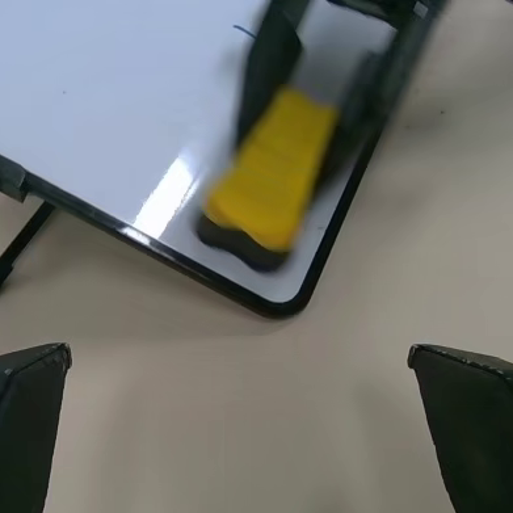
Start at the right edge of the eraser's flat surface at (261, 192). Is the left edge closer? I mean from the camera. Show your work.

Normal (right, down, forward): (0.21, -0.50, -0.84)
Result: Yep.

